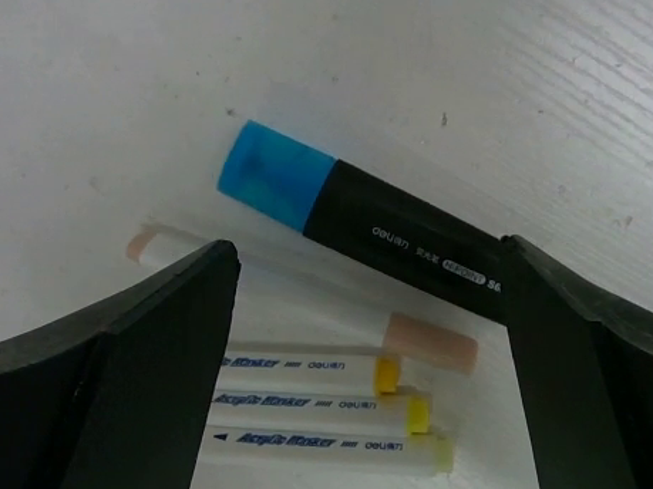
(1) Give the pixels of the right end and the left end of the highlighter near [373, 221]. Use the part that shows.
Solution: [516, 295] and [231, 148]
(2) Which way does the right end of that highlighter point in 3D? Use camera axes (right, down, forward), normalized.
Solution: x=0.89, y=0.46, z=-0.05
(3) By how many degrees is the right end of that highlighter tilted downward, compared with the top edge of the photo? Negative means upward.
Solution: 27
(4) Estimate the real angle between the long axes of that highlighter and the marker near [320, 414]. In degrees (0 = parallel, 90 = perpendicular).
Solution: 28°
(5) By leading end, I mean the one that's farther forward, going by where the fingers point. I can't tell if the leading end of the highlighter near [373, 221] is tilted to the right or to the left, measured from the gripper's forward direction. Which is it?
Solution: left
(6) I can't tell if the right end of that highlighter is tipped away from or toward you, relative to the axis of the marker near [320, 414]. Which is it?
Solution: away
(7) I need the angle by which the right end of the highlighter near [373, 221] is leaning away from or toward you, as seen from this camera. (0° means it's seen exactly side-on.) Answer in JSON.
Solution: {"direction": "none", "degrees": 0}
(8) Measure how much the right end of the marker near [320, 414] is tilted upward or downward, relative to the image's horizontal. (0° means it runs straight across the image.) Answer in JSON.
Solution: {"direction": "down", "degrees": 4}
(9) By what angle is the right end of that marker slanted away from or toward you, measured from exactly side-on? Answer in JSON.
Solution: {"direction": "toward", "degrees": 15}
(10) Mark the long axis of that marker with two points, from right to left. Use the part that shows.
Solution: [428, 421] and [209, 406]
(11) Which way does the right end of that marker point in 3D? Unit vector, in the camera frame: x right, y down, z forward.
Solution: x=0.97, y=0.02, z=-0.25
